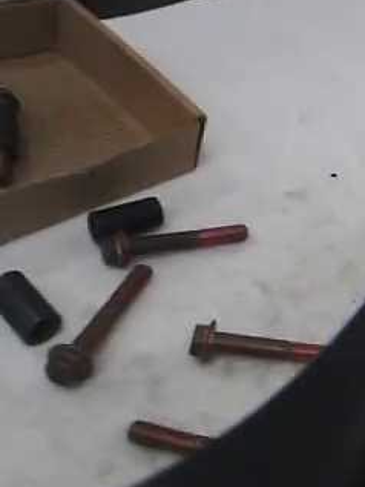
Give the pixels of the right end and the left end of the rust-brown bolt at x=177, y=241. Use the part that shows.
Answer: x=247, y=232 and x=100, y=251
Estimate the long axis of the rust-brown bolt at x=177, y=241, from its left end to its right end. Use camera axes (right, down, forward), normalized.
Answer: [0.95, -0.11, 0.28]
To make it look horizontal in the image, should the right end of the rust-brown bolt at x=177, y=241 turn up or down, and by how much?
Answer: Turn it 8° down.
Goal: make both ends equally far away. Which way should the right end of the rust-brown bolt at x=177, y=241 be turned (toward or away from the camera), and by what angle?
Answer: Turn it 16° toward the camera.
